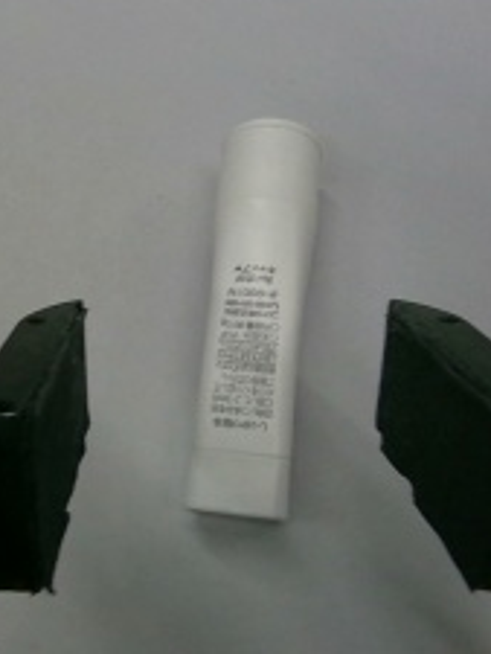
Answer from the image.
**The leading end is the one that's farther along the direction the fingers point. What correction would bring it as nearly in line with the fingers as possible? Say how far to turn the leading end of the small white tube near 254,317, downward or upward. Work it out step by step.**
Ends: upper 278,120; lower 229,515
Axis, lower to upper (right, down, forward): [0.12, -0.95, 0.29]
Fingers: [-0.10, -0.34, 0.93]
Result: Turn it down by 54°.

